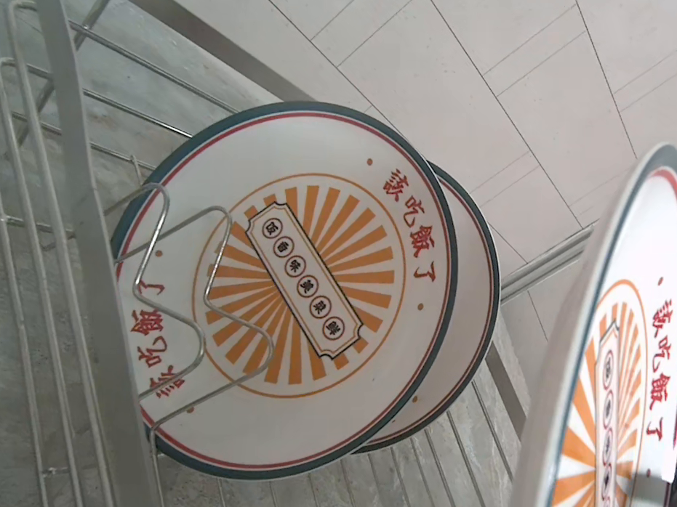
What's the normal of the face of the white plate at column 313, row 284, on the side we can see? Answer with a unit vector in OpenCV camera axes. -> (-0.31, -0.34, -0.89)
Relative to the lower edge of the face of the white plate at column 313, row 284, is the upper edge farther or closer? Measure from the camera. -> farther
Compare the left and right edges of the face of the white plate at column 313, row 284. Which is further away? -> the left edge
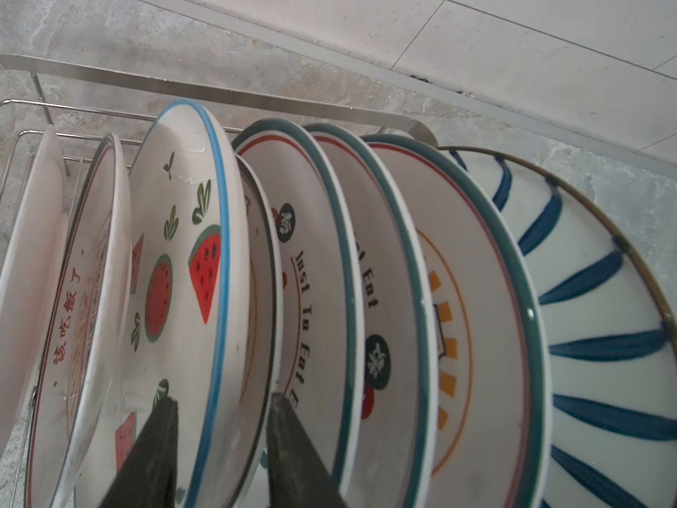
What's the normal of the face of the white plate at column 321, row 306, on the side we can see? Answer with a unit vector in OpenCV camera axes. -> (-0.80, -0.13, -0.58)
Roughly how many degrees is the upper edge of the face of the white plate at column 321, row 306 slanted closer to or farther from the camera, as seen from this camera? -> 8° farther from the camera
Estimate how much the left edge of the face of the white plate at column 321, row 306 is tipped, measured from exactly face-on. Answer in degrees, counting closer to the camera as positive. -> -56
